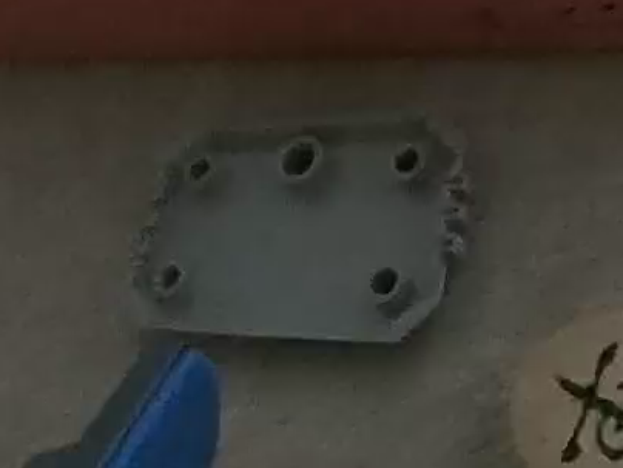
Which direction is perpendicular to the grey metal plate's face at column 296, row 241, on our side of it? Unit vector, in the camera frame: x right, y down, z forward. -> [-0.46, -0.43, -0.78]
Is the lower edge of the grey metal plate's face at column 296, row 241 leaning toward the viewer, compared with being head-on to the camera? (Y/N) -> Y
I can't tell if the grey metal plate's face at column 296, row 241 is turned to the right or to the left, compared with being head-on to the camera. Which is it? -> left
